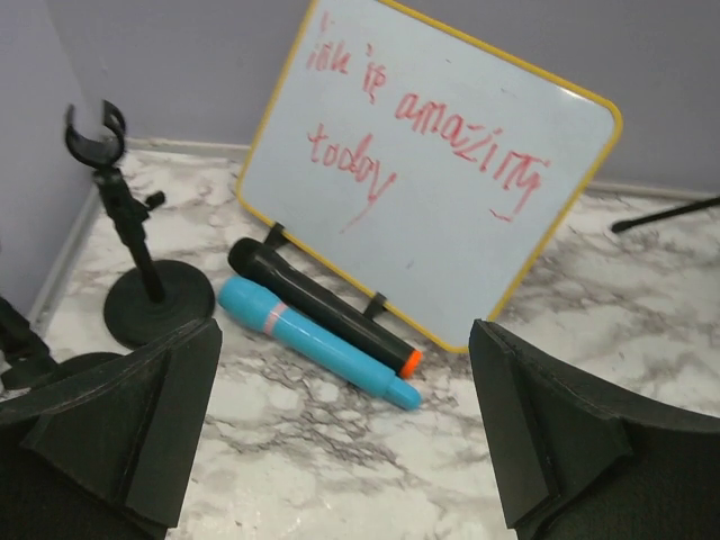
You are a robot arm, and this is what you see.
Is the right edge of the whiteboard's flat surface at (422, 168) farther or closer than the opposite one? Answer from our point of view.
closer

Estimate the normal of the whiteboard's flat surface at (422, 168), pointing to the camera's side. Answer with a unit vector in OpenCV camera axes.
(-0.41, 0.11, -0.90)

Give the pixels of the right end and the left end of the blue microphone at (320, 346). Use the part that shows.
(420, 404) and (221, 287)

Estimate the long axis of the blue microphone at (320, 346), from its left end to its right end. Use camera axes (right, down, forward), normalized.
(0.87, 0.48, -0.13)

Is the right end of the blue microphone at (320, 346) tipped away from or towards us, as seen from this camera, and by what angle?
7 degrees towards

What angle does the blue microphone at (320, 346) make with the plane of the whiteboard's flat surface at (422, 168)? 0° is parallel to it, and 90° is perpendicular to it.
11 degrees

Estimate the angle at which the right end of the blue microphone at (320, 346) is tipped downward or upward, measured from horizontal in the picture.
30 degrees down

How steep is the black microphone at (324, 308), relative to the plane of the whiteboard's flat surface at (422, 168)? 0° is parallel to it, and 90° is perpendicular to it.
7 degrees

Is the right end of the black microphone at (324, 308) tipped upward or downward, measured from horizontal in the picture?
down

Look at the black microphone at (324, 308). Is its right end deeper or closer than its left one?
closer

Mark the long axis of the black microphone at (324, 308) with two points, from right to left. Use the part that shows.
(415, 368) and (233, 246)

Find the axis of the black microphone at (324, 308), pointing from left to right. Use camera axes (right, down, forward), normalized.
(0.83, 0.53, -0.18)

